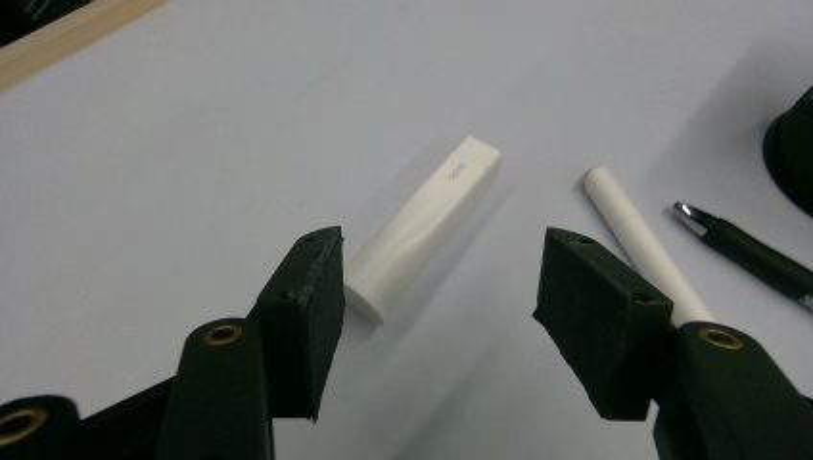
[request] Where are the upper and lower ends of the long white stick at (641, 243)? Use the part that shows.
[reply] (588, 170) and (701, 325)
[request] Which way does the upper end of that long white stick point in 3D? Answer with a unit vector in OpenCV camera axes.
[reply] [-0.30, -0.80, 0.52]
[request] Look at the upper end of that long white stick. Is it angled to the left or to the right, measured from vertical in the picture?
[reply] to the left
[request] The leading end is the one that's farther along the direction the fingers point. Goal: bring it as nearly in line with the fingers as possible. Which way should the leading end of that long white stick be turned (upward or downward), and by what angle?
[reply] turn it downward by 39 degrees
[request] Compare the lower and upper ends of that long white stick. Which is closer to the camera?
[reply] the lower end
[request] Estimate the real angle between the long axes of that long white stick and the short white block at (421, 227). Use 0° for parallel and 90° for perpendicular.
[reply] 55 degrees
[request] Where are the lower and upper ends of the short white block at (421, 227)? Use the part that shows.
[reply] (351, 308) and (492, 145)
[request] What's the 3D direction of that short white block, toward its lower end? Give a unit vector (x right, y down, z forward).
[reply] [-0.61, 0.69, -0.41]
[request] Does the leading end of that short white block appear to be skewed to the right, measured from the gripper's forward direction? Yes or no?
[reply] yes
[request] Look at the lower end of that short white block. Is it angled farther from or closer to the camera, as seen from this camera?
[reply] closer to the camera
